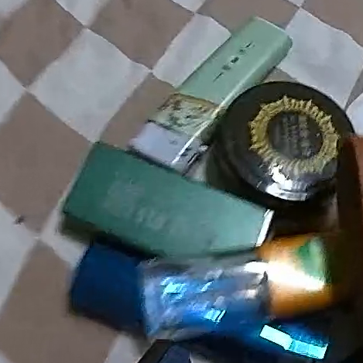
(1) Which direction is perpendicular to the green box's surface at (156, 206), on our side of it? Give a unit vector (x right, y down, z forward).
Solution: (-0.07, -0.41, -0.91)
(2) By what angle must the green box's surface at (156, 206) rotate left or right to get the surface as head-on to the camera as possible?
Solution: Turn it 8° right.
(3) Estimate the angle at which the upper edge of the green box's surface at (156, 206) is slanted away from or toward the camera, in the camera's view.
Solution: 22° away.
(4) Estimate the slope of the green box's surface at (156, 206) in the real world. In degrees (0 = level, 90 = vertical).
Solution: 4°.
